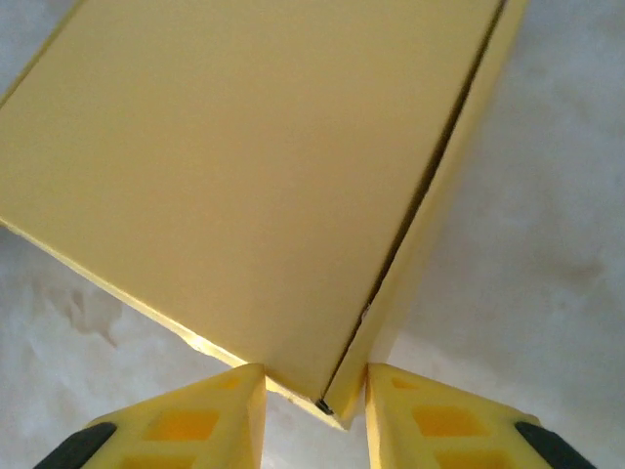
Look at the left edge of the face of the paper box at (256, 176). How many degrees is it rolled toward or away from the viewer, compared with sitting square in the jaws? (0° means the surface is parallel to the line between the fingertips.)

12° away from the viewer

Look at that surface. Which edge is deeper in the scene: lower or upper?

The upper edge

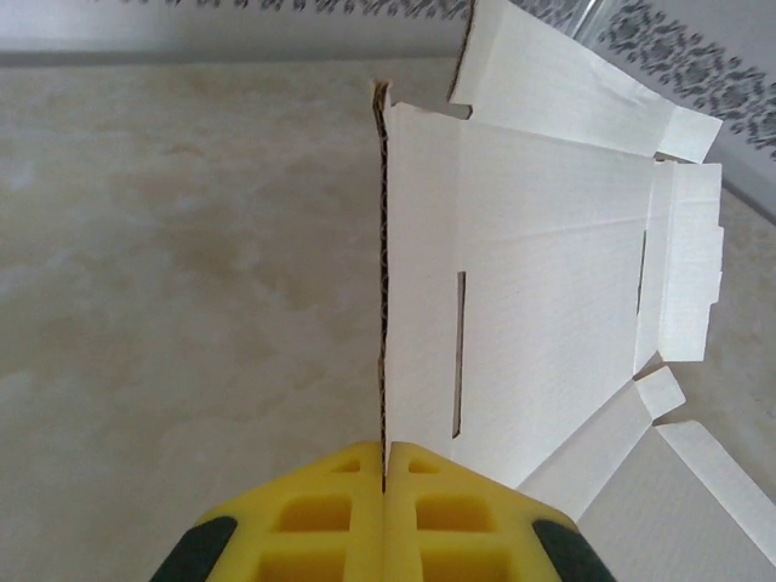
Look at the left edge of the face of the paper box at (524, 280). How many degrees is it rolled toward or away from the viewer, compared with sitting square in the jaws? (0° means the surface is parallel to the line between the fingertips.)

48° toward the viewer

